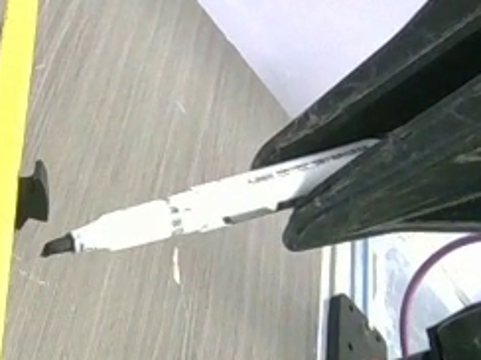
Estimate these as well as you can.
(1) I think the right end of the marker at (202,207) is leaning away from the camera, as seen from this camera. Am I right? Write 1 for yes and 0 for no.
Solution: 1
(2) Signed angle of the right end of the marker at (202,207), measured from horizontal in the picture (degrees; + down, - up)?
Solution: -17
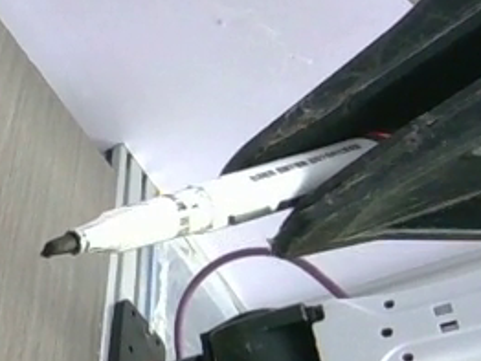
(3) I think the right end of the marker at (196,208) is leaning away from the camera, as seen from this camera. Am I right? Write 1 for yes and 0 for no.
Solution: 1
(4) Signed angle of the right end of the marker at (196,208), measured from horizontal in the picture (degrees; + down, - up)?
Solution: -17
